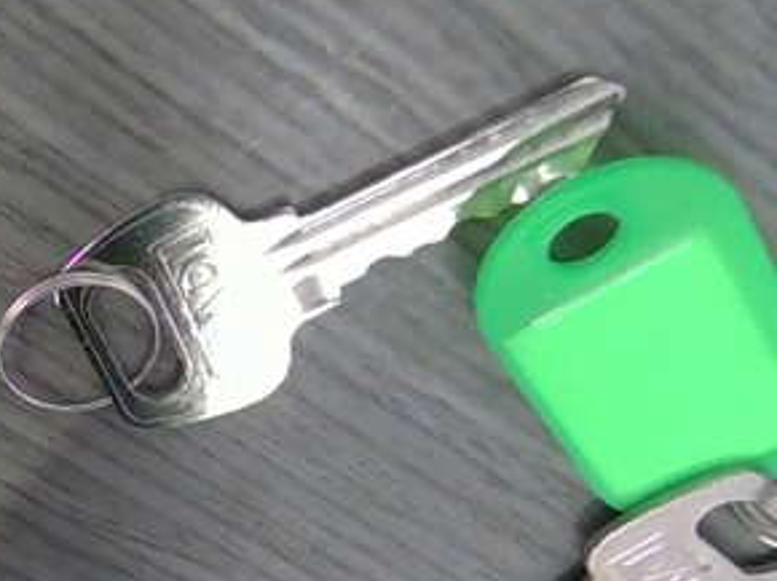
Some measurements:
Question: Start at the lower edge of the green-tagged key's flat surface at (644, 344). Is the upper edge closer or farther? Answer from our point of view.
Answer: Closer.

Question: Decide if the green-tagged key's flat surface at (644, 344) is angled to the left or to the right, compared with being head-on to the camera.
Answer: Right.

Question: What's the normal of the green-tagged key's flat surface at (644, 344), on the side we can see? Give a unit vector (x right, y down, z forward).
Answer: [0.22, 0.55, -0.81]

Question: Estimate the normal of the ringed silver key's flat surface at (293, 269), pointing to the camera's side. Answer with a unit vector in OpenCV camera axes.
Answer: [0.23, 0.38, -0.90]

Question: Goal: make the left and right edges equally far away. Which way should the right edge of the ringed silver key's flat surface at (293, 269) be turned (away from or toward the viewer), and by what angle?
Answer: Turn it 10 degrees toward the viewer.

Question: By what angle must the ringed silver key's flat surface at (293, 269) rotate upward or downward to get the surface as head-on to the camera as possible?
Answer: Turn it 21 degrees up.

